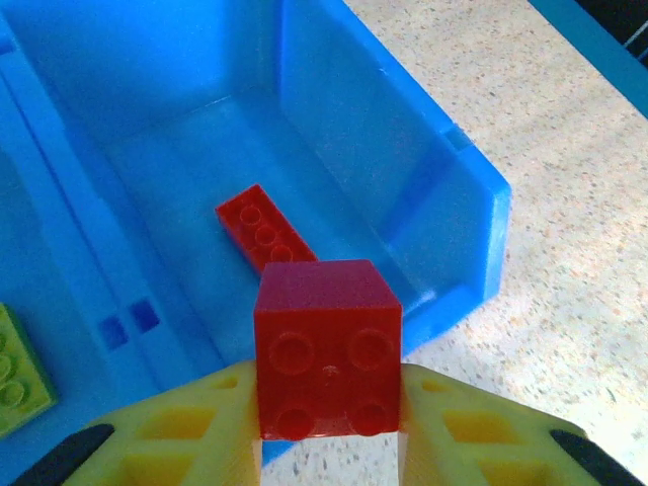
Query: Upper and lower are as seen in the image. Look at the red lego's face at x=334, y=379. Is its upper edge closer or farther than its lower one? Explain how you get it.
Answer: Normal (right, down, forward): [0.05, 0.09, -0.99]
Result: closer
